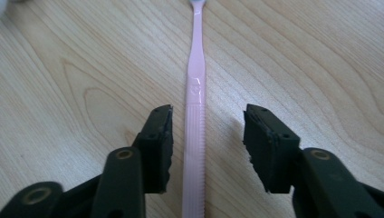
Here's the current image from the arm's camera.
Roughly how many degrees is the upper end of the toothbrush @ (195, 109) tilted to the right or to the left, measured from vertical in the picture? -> 2 degrees to the right
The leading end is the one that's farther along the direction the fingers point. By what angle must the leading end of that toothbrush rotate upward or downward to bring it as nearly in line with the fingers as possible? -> turn it 61 degrees downward
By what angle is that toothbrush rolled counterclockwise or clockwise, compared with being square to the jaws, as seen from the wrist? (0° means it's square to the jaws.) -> 2 degrees clockwise
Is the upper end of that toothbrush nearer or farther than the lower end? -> farther
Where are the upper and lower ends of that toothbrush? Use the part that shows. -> (198, 0) and (192, 217)
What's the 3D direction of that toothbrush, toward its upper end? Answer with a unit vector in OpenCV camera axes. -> x=0.03, y=-0.98, z=0.19
